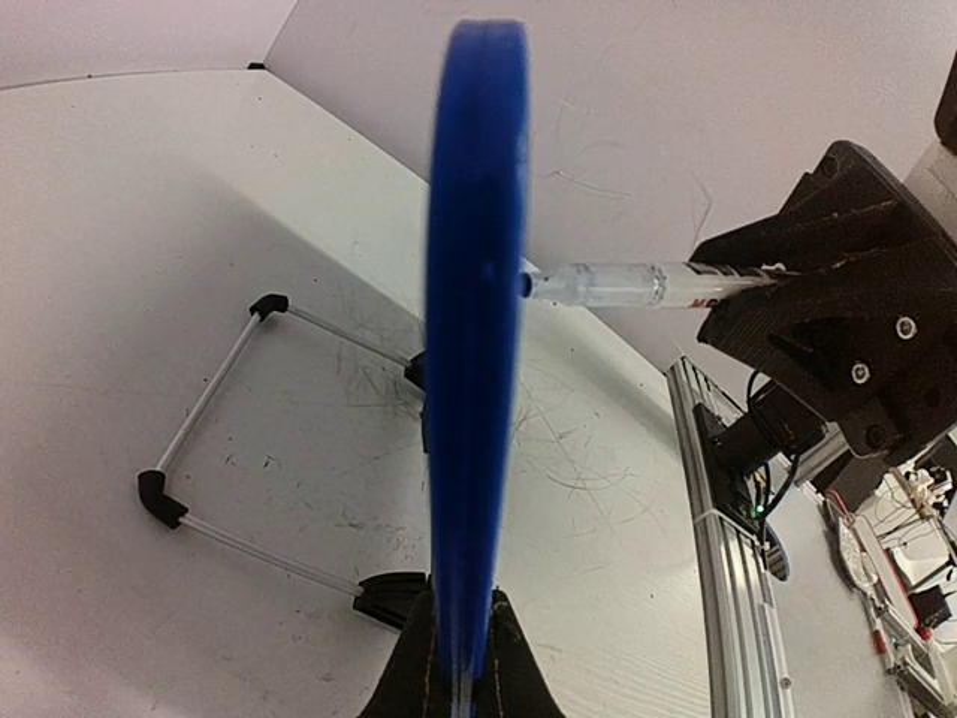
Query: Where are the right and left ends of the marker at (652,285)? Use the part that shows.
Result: (784,281) and (520,291)
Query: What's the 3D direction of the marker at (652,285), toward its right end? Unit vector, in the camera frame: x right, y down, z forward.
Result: x=0.96, y=-0.09, z=0.26
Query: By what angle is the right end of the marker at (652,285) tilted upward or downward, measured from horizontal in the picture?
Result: upward by 2°
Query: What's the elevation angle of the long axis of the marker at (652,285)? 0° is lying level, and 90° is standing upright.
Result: 28°
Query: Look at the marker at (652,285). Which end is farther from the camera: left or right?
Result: the right end
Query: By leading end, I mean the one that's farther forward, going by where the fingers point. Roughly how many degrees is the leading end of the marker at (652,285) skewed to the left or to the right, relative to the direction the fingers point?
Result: to the right by 75°
